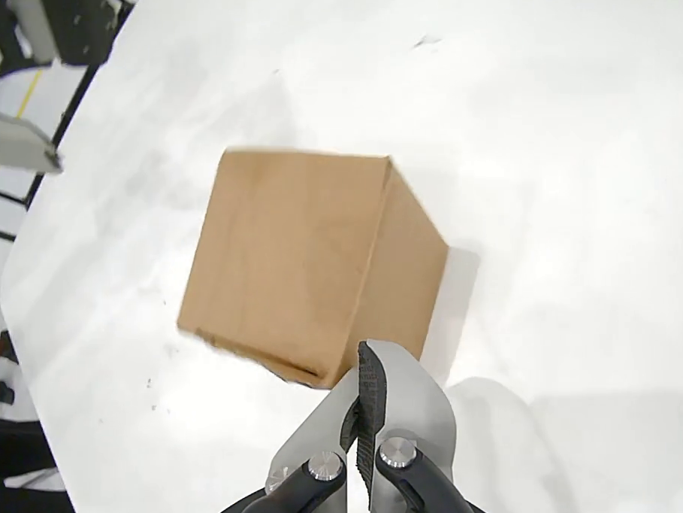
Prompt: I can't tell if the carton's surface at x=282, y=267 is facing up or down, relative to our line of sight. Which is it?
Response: Up.

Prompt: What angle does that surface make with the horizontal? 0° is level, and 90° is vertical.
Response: 4°.

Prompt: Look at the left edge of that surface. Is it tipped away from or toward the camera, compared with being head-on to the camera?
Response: Away.

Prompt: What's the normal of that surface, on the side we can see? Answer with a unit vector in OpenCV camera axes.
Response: x=-0.48, y=-0.27, z=-0.83

